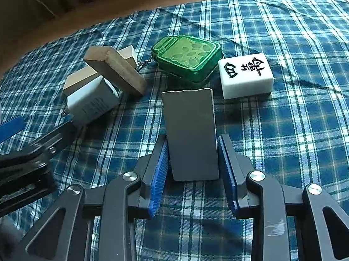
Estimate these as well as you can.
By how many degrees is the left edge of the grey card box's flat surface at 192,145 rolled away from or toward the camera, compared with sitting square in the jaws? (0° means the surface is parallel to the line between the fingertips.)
away by 4 deg
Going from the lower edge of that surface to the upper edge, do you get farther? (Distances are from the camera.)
no
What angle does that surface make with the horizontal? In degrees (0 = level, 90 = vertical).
43 deg
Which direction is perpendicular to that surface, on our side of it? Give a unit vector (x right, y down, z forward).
(-0.17, 0.29, -0.94)
